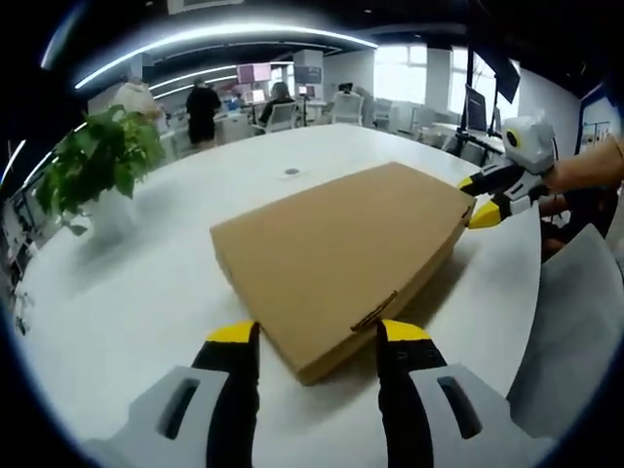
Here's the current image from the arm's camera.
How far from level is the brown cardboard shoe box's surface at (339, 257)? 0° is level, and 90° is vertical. 1°
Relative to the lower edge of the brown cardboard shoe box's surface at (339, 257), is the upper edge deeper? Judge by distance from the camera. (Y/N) Y
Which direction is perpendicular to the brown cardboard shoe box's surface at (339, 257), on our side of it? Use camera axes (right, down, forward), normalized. x=-0.02, y=-0.77, z=-0.64
